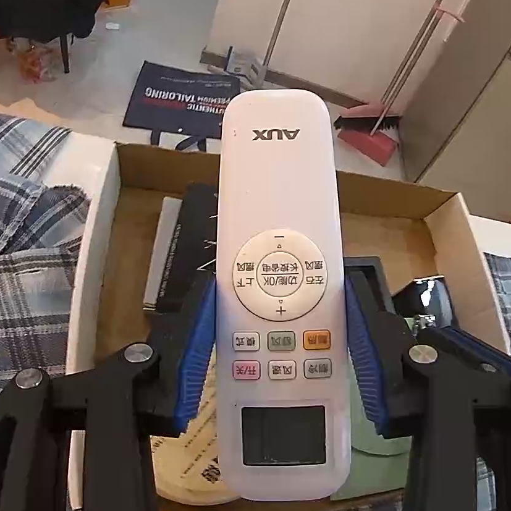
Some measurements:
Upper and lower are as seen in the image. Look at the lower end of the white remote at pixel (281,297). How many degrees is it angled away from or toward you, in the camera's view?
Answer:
10° toward
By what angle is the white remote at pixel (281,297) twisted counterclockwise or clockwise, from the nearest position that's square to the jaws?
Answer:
2° CCW
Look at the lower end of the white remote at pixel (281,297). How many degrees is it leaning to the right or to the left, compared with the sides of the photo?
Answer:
2° right
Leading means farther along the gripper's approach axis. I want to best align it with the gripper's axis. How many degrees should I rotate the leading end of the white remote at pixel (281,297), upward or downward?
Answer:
Turn it 50° down
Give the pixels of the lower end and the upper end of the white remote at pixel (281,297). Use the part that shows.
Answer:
(287,500) and (275,89)
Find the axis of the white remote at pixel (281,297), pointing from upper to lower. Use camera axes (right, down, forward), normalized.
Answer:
(0.01, 0.97, -0.24)
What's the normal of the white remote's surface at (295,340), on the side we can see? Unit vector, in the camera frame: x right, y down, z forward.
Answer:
(-0.06, -0.24, -0.97)
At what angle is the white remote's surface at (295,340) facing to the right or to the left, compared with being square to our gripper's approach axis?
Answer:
1° left
